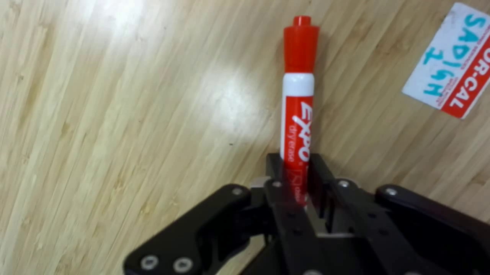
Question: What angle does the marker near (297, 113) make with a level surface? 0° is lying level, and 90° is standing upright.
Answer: 1°

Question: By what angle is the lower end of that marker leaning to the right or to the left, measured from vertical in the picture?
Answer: to the left by 2°

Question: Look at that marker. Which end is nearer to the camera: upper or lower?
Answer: the upper end

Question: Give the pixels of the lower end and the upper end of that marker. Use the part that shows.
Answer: (294, 204) and (300, 16)

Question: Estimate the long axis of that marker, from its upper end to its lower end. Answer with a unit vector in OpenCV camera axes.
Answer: (0.01, 0.97, 0.23)

